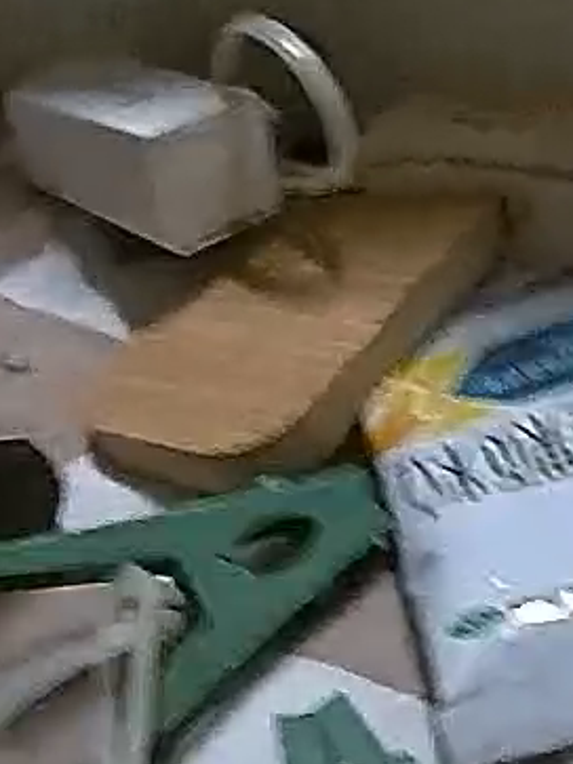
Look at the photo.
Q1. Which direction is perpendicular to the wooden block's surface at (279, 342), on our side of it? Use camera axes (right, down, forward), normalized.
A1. (-0.38, -0.72, -0.58)

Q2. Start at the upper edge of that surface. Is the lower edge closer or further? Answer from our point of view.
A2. Closer.

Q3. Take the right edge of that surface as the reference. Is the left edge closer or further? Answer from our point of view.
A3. Further.

